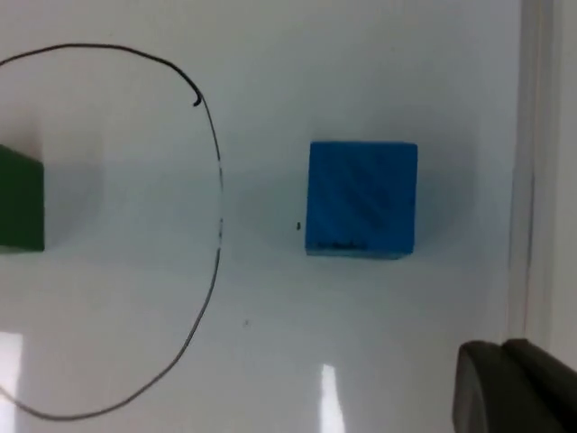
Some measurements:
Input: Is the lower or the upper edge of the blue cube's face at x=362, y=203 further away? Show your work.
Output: Normal (right, down, forward): x=-0.08, y=-0.17, z=-0.98
Result: the upper edge
